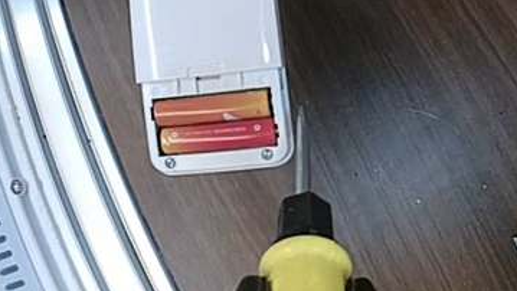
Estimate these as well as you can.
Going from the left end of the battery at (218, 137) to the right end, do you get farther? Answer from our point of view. nope
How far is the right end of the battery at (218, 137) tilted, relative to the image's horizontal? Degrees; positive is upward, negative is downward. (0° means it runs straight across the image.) 6
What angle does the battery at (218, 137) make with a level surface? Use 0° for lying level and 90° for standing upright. 0 degrees
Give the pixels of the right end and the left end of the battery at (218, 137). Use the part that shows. (277, 131) and (160, 143)
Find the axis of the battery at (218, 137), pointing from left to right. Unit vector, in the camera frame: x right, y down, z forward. (0.99, -0.11, -0.12)
